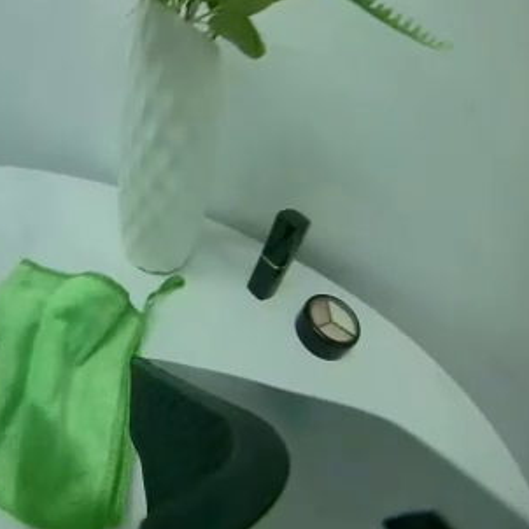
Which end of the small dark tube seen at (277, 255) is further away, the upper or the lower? the lower end
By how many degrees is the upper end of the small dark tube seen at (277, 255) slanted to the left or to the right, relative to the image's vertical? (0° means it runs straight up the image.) to the right by 25°
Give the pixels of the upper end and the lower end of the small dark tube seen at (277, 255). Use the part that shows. (296, 211) and (256, 297)
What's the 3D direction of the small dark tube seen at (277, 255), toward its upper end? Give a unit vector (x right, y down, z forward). (0.35, -0.75, -0.56)
